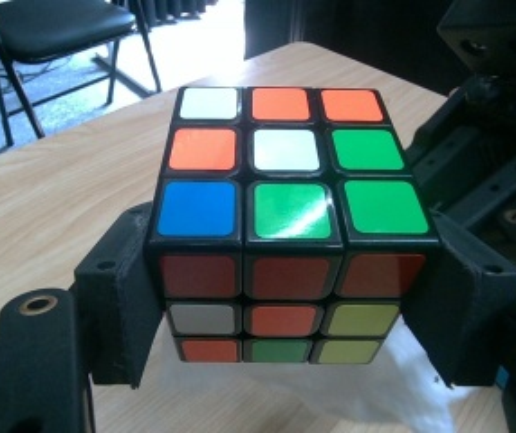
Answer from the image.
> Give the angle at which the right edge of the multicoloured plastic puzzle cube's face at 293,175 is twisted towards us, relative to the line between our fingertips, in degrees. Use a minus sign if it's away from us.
-3
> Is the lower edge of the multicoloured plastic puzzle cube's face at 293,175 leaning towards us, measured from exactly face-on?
Yes.
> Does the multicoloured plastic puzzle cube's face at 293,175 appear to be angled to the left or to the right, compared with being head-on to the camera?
Right.
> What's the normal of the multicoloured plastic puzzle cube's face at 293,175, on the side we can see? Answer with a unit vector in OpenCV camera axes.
(0.08, -0.60, -0.80)
